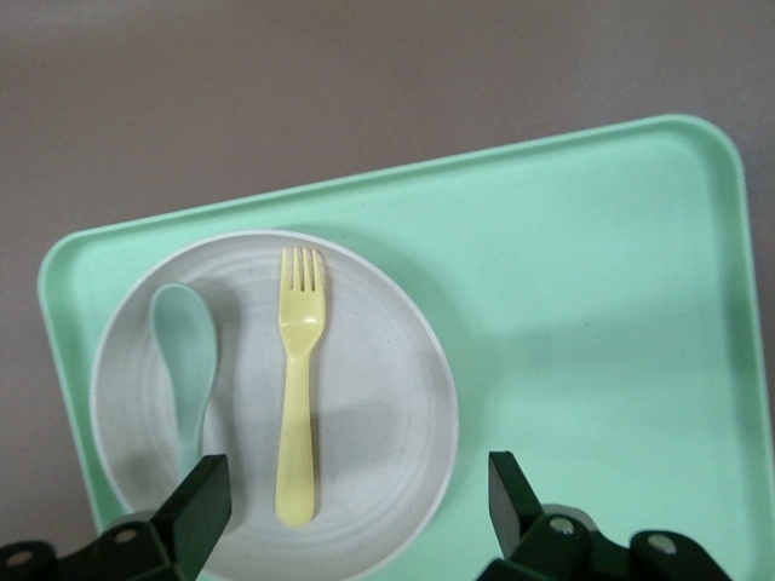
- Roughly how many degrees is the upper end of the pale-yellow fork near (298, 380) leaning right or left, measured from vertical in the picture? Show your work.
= Ends: upper (306, 248); lower (290, 527)
Result: right by 3 degrees
